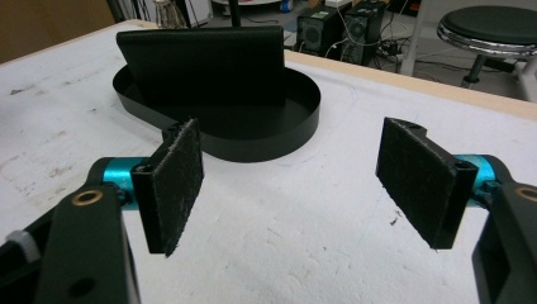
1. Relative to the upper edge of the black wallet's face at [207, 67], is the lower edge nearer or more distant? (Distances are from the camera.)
More distant.
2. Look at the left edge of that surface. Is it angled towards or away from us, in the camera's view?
Away.
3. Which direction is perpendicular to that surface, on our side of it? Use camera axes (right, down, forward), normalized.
x=-0.11, y=0.70, z=-0.71
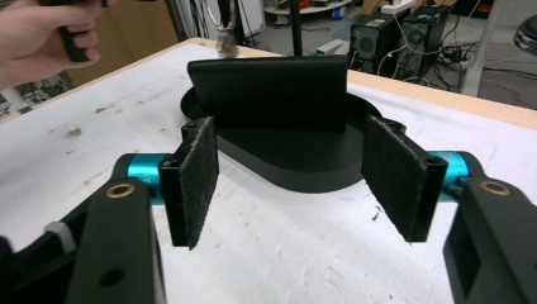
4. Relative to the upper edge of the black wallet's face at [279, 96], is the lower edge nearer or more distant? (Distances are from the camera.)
More distant.
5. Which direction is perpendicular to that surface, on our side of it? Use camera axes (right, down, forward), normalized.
x=-0.25, y=0.68, z=-0.69
